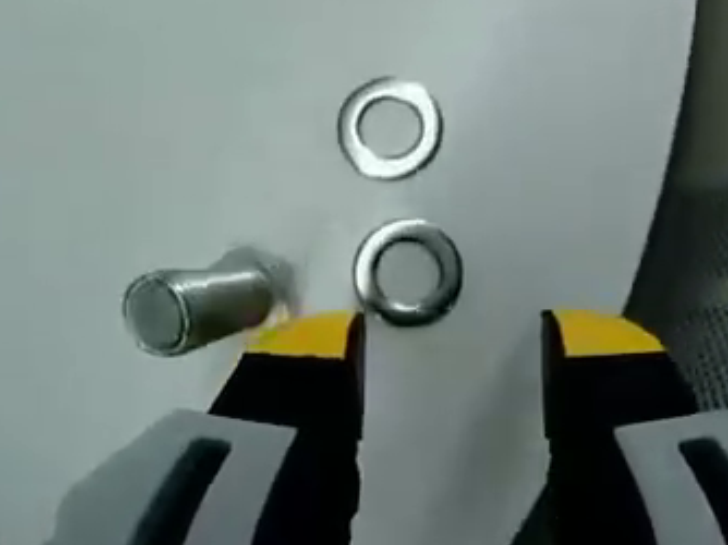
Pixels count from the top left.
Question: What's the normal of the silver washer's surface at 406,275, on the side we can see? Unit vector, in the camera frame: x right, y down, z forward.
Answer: x=-0.11, y=0.06, z=-0.99

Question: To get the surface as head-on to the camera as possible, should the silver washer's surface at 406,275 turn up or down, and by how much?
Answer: Turn it up by 4 degrees.

